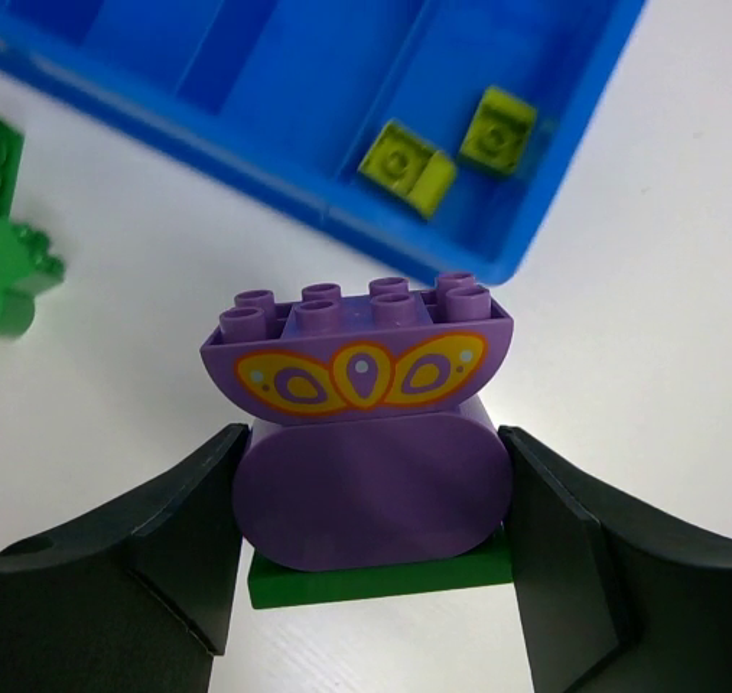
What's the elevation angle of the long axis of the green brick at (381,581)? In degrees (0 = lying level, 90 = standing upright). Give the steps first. Ends: left (249,594); right (512,568)
Axis, right to left (right, down, forward): x=-0.99, y=0.11, z=0.05
Up: x=0.07, y=-0.02, z=-1.00
Result: 7 degrees
